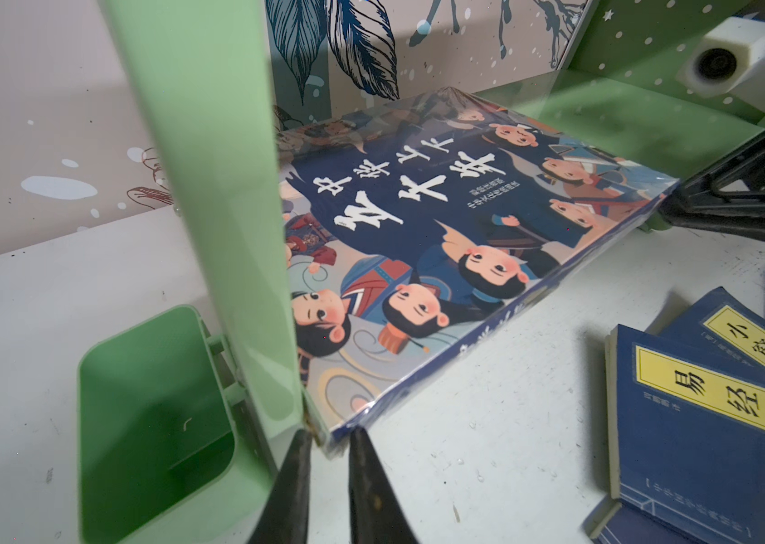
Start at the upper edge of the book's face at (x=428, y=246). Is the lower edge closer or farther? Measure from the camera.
Closer

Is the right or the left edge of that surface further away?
The right edge

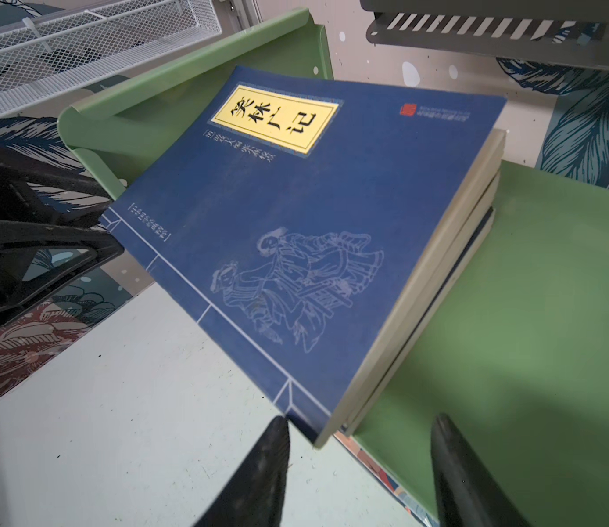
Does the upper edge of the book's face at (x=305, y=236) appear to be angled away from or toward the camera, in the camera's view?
Away from the camera

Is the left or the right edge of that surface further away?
The left edge

